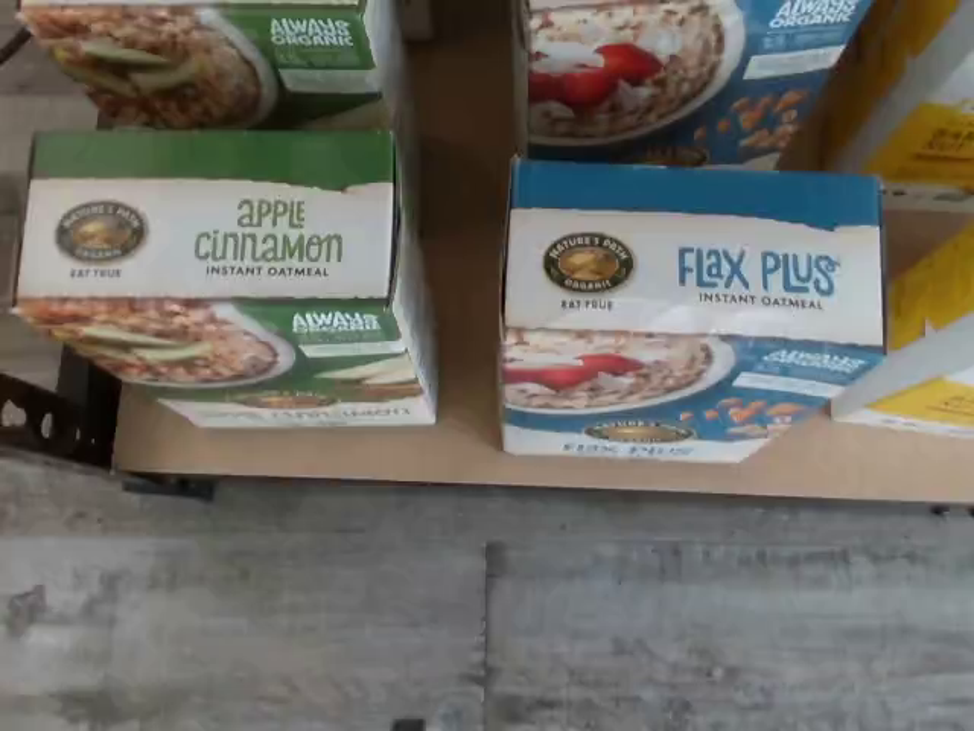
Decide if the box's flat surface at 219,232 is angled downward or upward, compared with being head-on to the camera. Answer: up
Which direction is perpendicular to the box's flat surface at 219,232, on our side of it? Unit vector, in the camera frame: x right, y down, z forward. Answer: (-0.01, -0.26, -0.97)
